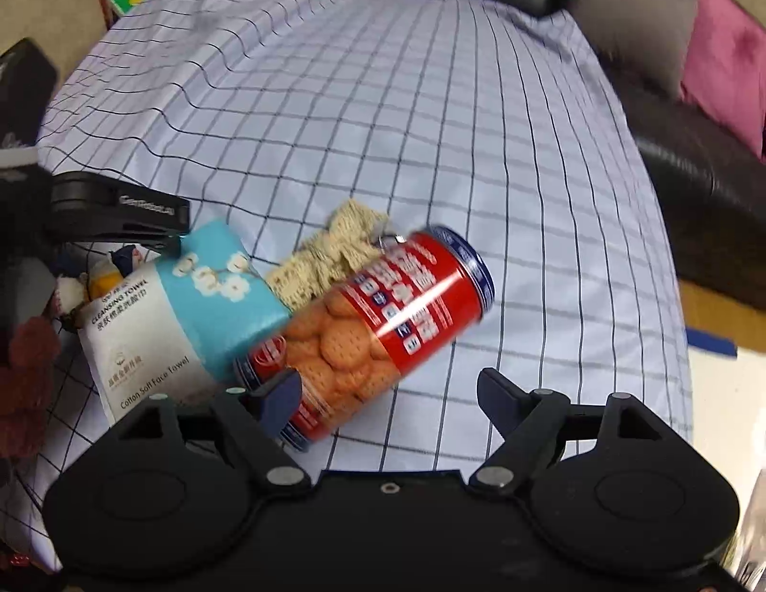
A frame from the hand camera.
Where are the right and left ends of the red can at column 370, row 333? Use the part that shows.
column 473, row 248 and column 266, row 416
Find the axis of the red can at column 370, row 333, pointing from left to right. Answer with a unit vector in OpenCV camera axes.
(0.76, -0.61, 0.22)
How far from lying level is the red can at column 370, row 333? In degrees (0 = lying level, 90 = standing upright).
8 deg
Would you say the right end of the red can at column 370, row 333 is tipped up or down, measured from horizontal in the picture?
up
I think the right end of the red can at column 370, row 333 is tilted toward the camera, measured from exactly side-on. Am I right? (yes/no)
no
